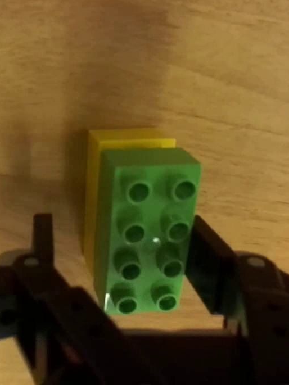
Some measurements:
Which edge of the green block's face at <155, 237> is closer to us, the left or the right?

left

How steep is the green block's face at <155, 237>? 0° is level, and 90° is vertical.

2°

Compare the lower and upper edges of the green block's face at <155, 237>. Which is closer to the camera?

upper

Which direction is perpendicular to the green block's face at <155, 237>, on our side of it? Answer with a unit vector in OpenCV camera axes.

x=0.30, y=0.37, z=-0.88

